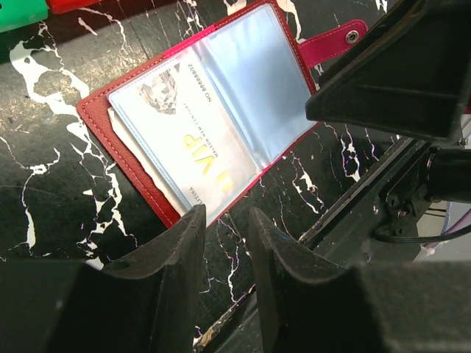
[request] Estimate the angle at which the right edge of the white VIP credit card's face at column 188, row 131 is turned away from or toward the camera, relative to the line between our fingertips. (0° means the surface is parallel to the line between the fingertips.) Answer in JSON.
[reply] {"direction": "away", "degrees": 33}
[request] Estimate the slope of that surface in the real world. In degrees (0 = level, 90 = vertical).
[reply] 2 degrees.
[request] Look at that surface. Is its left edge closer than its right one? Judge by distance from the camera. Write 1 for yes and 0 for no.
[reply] 1
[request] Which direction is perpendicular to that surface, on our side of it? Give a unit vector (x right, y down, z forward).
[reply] x=0.56, y=0.03, z=-0.83
